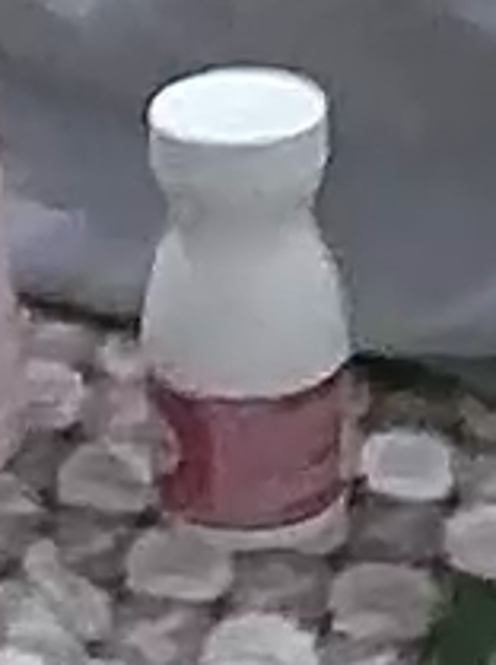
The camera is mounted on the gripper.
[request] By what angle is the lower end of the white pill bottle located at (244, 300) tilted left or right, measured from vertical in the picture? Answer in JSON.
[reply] {"direction": "right", "degrees": 3}
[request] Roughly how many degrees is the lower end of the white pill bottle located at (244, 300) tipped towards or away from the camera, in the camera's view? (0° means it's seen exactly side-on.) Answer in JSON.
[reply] {"direction": "away", "degrees": 22}
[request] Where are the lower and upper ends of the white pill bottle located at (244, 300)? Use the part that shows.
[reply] (255, 533) and (234, 67)
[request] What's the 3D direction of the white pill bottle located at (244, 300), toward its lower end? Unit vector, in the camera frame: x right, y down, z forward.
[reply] [0.04, 0.92, 0.39]
